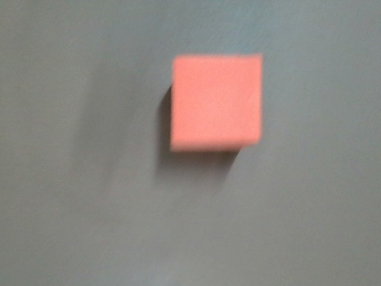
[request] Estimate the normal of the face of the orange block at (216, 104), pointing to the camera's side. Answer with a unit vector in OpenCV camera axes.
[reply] x=0.10, y=-0.12, z=-0.99
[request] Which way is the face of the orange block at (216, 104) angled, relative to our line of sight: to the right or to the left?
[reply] right
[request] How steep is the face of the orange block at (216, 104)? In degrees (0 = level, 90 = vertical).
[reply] 1 degree
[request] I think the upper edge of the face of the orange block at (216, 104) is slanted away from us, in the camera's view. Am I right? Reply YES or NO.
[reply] YES
